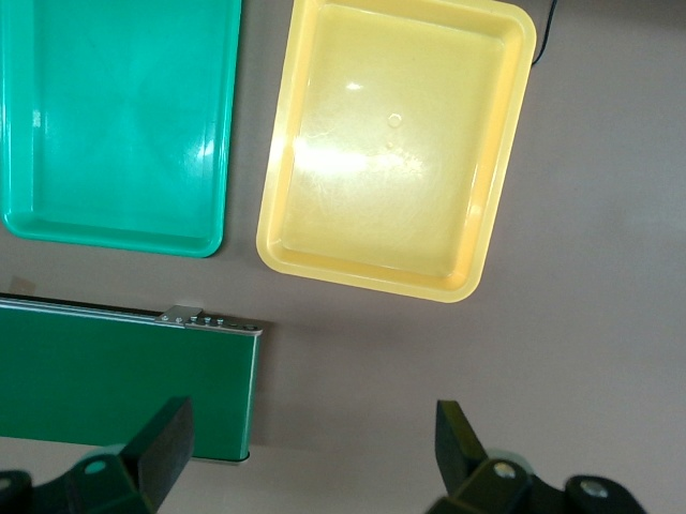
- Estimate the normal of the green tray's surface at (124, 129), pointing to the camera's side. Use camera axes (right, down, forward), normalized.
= (0.01, 0.14, -0.99)
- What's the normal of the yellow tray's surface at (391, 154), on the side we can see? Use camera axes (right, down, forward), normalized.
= (0.00, 0.15, -0.99)
